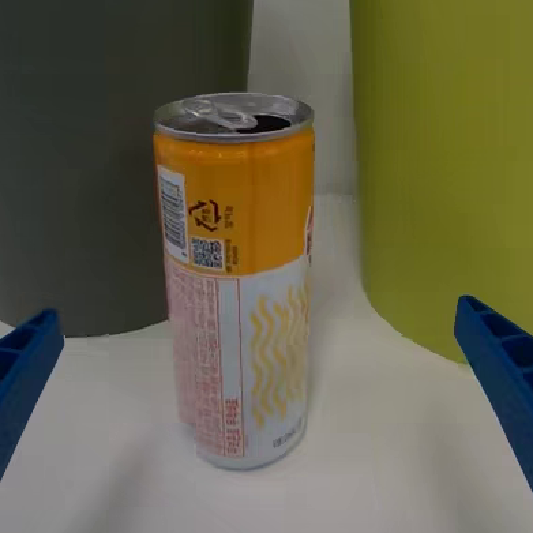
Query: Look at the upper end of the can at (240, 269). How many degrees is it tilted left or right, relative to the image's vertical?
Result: 1° right
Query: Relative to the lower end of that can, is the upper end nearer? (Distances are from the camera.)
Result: yes
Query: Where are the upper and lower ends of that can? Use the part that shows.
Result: (243, 93) and (238, 468)
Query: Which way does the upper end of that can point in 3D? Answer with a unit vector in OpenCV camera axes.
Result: (0.03, -0.85, -0.53)
